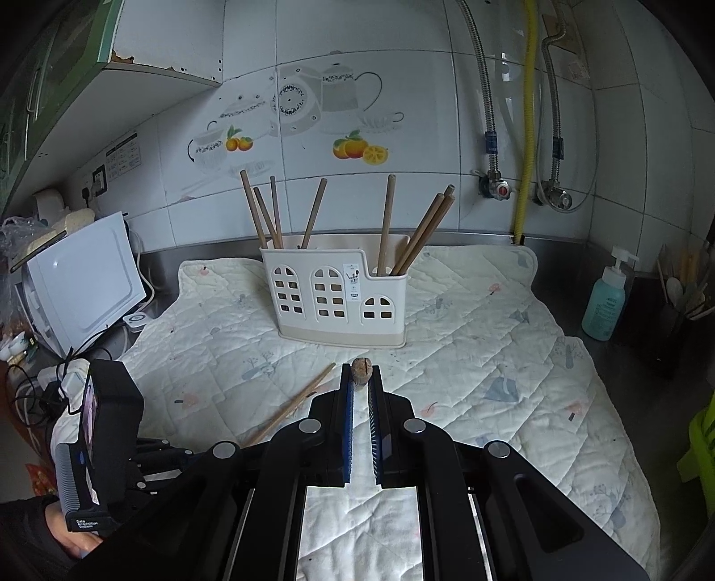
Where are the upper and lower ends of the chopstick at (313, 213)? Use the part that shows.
(325, 178) and (303, 249)

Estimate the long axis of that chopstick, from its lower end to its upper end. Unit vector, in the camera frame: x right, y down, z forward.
[0.34, -0.74, -0.59]

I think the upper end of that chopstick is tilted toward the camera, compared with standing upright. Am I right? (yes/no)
Yes.

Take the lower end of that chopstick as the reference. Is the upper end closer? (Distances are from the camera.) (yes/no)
Yes.

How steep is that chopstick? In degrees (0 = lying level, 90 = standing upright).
64 deg.

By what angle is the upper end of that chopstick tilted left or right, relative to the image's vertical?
Right by 17 deg.

